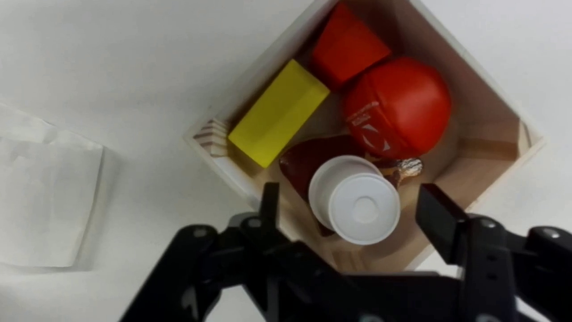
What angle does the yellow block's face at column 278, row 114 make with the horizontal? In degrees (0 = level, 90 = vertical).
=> 2°
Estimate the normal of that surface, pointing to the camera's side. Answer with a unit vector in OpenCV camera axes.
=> x=0.02, y=0.08, z=-1.00
